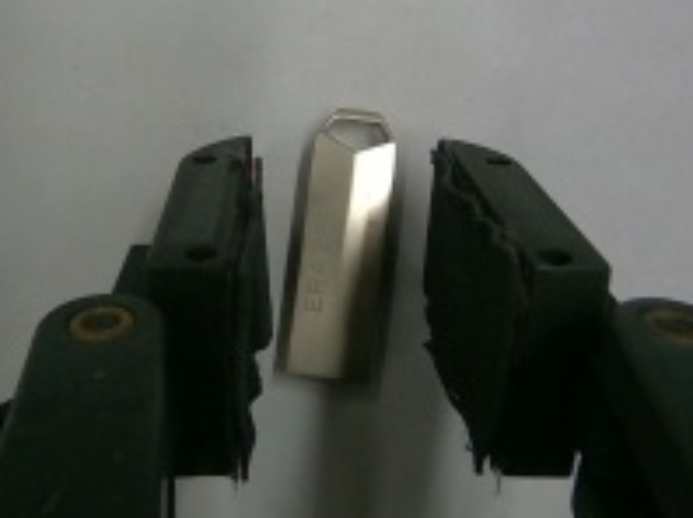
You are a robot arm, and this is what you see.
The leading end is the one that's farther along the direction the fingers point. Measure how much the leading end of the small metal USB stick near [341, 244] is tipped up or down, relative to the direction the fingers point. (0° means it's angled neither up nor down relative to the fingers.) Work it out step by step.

Ends: upper [354, 111]; lower [327, 380]
Axis, lower to upper (right, down, forward): x=0.10, y=-0.99, z=0.09
Fingers: x=-0.09, y=-0.40, z=0.91
Result: up by 62 degrees

